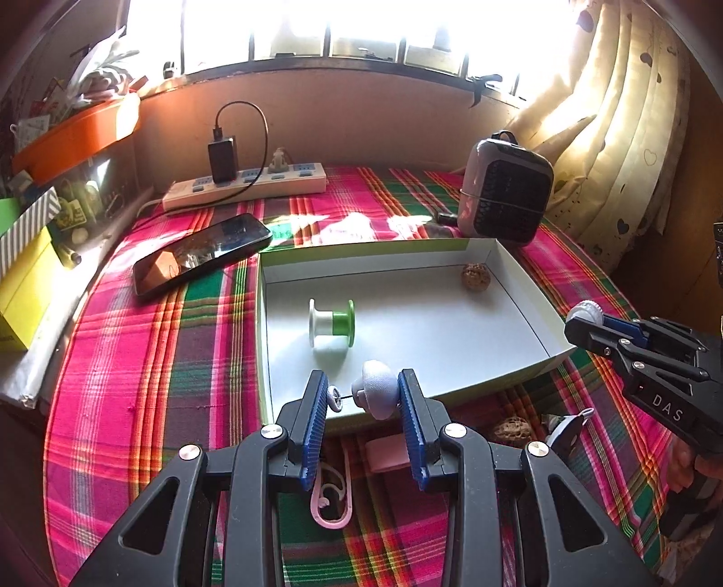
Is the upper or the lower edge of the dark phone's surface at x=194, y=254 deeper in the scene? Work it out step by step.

Normal (right, down, forward): x=0.09, y=-0.71, z=-0.70
Result: upper

